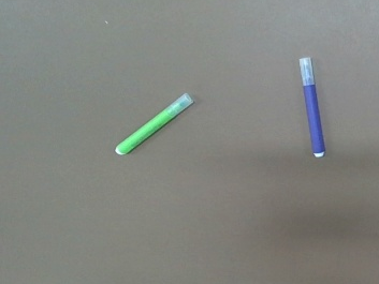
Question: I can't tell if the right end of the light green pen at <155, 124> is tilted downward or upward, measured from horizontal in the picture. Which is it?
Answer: upward

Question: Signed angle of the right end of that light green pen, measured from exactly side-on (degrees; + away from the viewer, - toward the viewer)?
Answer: -27

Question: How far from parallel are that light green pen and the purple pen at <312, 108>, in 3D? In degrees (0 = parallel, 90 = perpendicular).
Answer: 64°

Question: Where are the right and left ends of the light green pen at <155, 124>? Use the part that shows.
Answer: <190, 97> and <117, 153>

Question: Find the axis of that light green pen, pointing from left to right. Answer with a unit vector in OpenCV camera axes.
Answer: (0.71, -0.56, -0.43)

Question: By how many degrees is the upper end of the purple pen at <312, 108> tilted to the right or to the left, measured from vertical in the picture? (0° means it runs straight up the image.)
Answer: to the left by 9°

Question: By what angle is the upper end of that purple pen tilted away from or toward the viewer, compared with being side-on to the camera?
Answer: toward the viewer by 1°

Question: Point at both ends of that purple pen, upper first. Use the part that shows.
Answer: <304, 58> and <319, 157>

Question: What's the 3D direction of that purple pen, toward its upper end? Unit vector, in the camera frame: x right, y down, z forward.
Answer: (-0.18, -0.98, -0.05)

